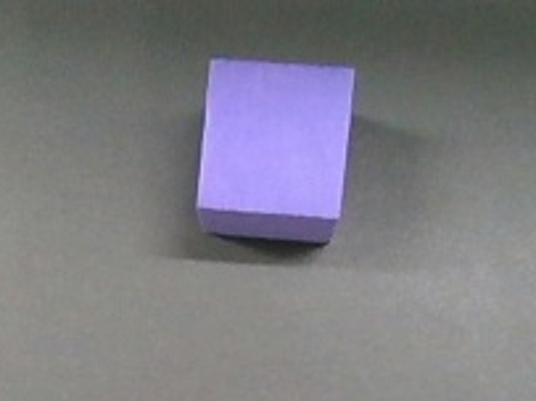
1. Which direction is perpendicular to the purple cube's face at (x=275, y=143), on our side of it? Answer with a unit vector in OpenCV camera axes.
[-0.01, -0.20, -0.98]
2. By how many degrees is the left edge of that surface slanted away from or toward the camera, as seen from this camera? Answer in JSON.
{"direction": "none", "degrees": 0}
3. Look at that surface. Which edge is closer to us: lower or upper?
lower
